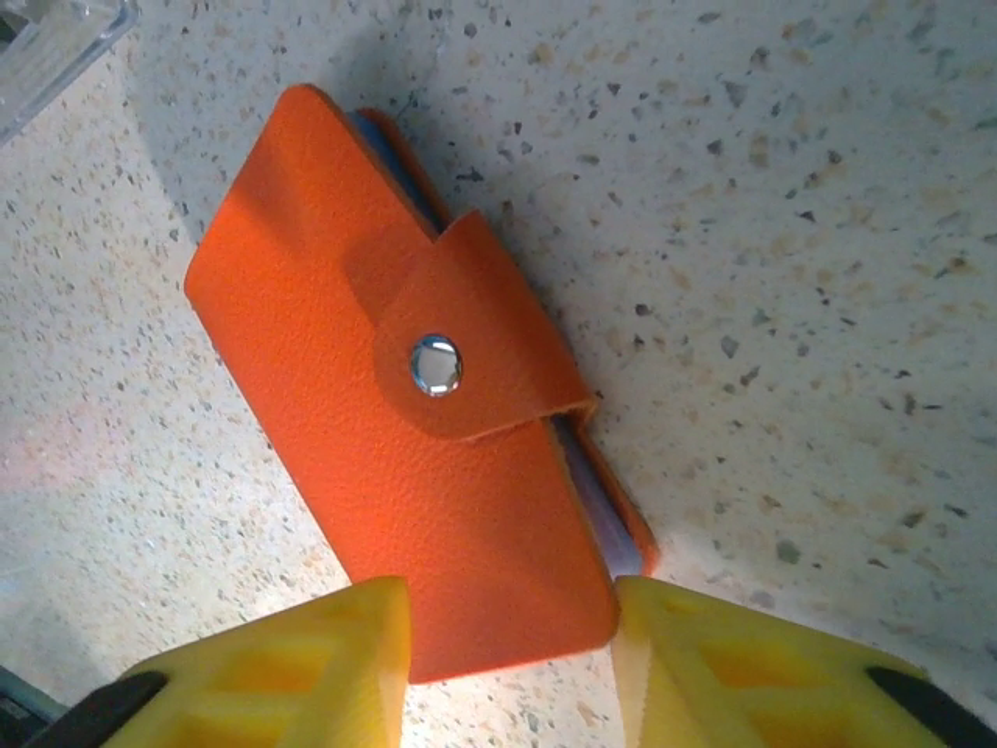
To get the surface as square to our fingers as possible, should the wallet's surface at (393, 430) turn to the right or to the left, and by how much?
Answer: turn it 32 deg right
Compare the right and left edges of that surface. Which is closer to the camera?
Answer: right
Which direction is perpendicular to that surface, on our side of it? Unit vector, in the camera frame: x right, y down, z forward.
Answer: x=-0.53, y=0.25, z=-0.81
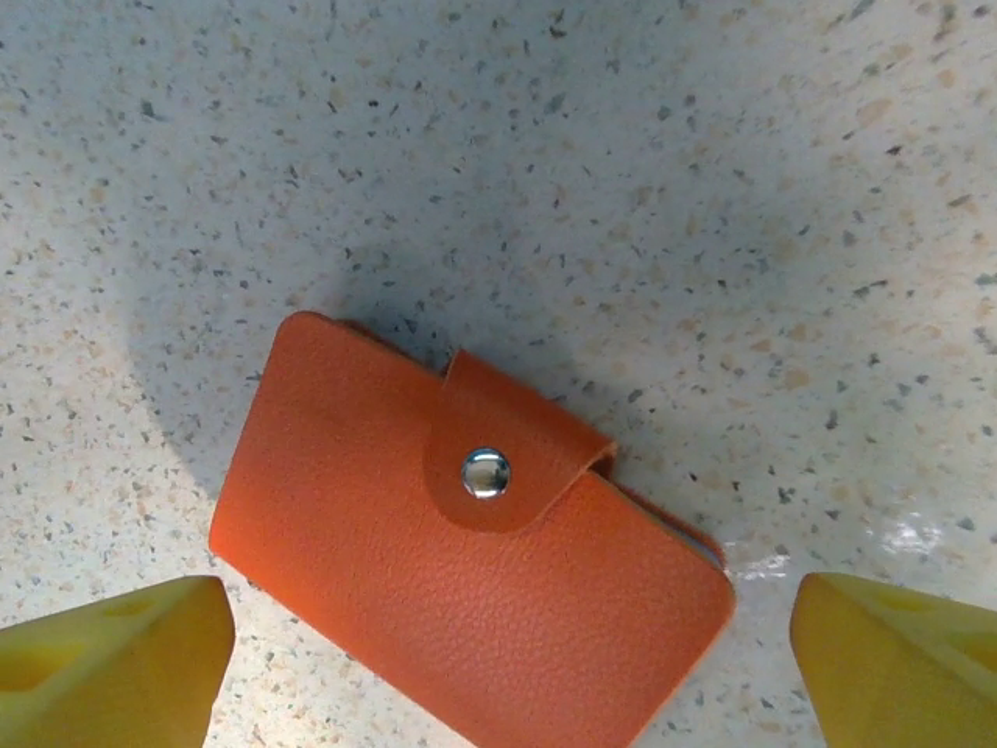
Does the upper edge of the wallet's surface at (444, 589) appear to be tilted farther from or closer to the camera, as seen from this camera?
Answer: closer
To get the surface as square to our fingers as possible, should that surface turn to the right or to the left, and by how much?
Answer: turn it 18 deg right
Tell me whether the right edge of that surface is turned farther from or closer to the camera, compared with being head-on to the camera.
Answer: closer
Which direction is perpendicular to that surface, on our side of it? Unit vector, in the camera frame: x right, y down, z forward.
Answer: x=-0.31, y=0.23, z=-0.92
